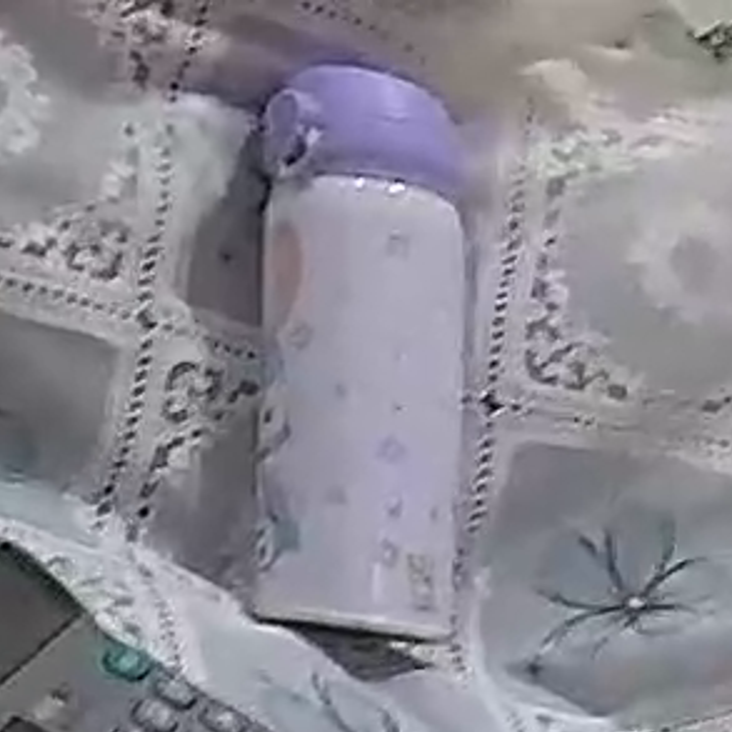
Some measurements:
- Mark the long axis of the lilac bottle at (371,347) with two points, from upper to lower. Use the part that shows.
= (374,66) and (357,633)
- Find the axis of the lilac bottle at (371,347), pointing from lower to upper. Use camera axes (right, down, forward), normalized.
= (0.08, -0.98, 0.20)
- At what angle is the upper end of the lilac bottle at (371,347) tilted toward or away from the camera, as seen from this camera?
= away by 13°
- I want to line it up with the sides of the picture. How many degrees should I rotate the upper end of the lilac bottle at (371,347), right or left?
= turn it left by 2°
